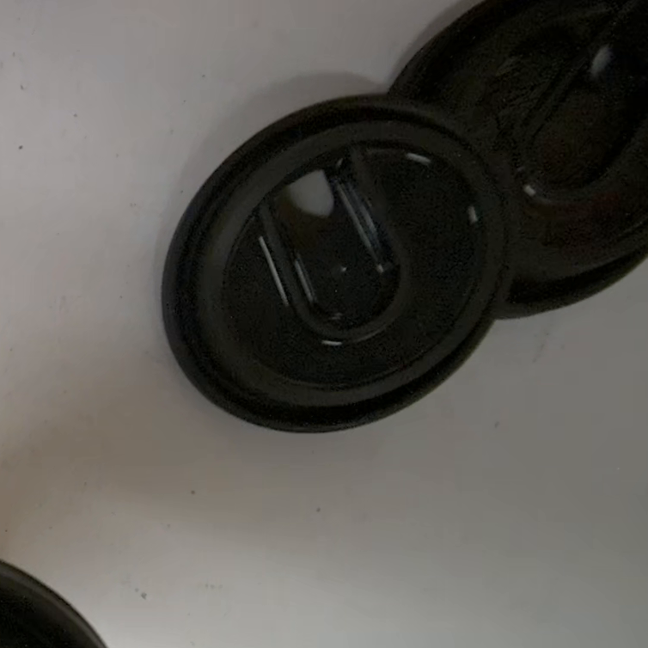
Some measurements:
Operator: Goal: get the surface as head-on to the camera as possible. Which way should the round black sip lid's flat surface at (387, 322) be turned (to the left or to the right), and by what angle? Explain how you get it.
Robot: Normal (right, down, forward): (0.32, 0.00, -0.95)
Result: turn it 22° left
